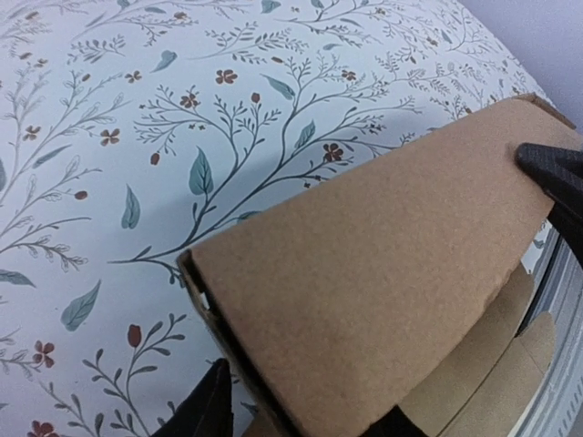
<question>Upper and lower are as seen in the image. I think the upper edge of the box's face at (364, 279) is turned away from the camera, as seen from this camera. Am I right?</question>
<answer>yep</answer>
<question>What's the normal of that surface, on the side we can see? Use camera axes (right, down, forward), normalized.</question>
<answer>x=0.03, y=-0.65, z=-0.76</answer>
